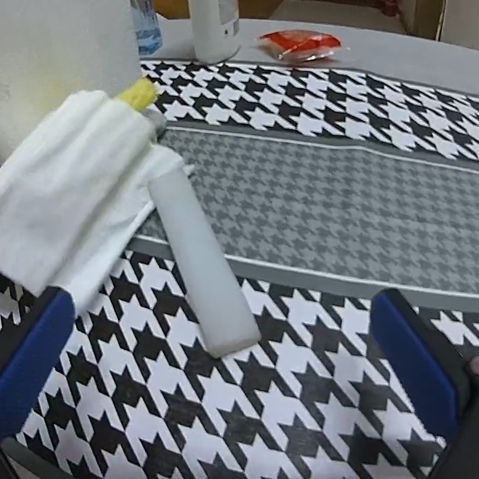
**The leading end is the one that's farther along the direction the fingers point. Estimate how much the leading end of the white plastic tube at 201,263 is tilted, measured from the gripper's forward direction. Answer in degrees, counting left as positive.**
25

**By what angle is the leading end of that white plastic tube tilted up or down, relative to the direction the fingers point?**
Up by 30°.

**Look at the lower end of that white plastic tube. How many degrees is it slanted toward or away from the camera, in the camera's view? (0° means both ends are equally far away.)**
Toward by 34°.

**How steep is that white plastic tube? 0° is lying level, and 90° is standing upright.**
4°.

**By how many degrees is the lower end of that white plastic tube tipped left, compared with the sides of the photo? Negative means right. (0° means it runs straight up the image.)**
-24

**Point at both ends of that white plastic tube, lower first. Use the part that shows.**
241,350 and 163,175

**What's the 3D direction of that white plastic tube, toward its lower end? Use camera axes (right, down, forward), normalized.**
[0.41, 0.74, -0.53]

